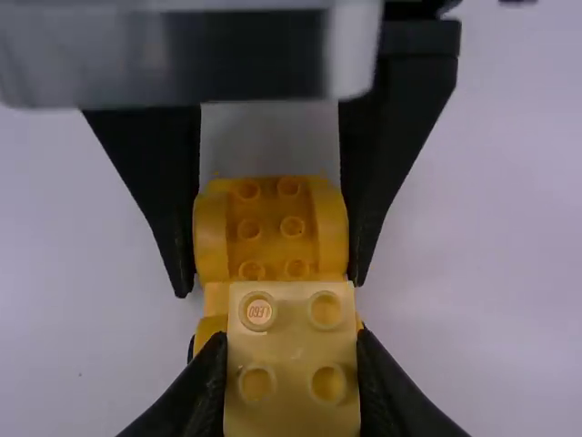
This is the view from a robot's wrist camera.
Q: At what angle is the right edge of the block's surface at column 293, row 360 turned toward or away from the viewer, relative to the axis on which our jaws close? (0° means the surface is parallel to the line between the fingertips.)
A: 3° away
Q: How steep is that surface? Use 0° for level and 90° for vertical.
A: 1°
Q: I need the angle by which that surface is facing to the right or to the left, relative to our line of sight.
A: 3° right
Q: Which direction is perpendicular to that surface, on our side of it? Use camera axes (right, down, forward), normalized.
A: x=0.04, y=-0.36, z=-0.93
